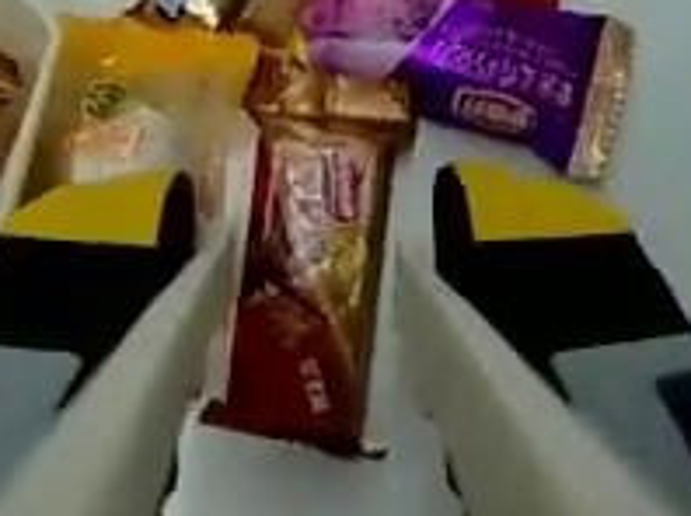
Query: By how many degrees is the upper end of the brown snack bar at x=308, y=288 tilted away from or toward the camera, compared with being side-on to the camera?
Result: 2° away.
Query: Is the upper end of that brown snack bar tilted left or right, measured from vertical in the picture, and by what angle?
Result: 9° right.
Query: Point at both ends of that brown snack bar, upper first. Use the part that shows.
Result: x=333, y=124 and x=281, y=448
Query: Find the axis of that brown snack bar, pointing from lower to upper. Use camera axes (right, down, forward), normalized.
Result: [0.13, -0.99, 0.07]
